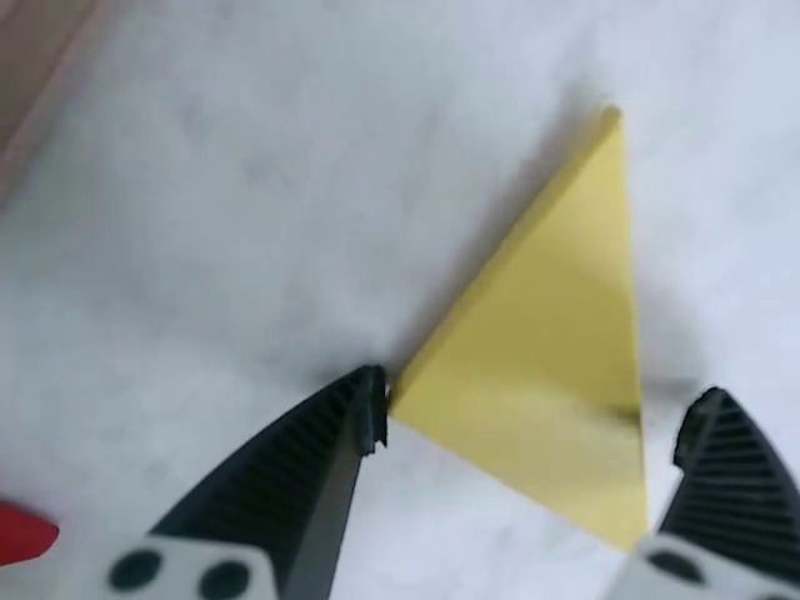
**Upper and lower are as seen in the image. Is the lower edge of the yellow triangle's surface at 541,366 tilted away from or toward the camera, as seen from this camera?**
away from the camera

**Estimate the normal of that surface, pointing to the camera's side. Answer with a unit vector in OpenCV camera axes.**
(-0.04, 0.44, -0.90)

